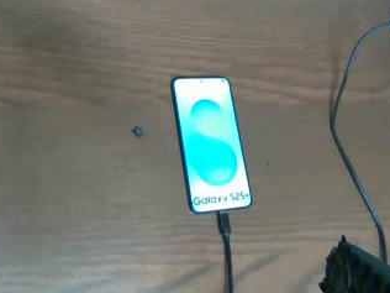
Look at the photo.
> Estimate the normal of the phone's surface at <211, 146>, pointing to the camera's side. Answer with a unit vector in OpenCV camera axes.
(0.37, -0.23, -0.90)
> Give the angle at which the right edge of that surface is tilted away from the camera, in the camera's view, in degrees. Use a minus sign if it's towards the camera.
24
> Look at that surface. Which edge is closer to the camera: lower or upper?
Lower
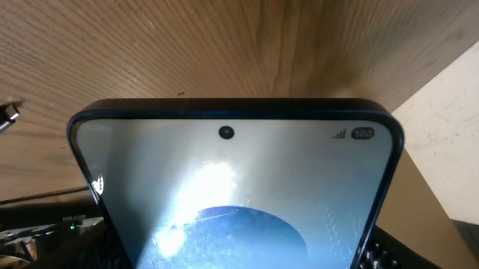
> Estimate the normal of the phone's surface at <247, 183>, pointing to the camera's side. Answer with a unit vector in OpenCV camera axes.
(-0.07, 0.46, -0.89)
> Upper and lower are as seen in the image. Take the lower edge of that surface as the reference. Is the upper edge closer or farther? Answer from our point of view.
Closer
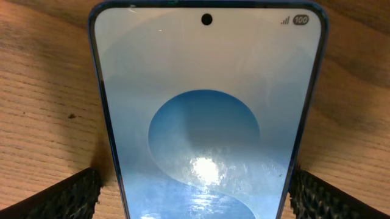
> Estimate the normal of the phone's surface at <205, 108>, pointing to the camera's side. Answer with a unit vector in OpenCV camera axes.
(-0.04, 0.36, -0.93)
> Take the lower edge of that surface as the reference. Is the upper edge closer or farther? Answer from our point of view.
Closer
